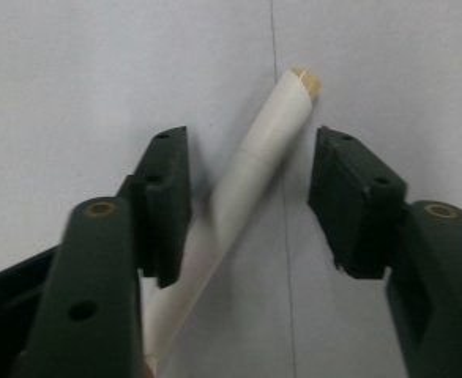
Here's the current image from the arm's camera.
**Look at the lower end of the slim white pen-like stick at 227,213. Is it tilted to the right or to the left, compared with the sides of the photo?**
left

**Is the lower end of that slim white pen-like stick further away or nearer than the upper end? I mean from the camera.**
further away

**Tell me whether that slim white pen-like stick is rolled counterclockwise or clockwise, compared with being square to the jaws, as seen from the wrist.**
CW

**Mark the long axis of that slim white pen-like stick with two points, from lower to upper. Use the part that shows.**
140,363 and 308,72

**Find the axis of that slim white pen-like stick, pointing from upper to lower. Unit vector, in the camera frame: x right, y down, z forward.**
(-0.50, 0.86, 0.08)

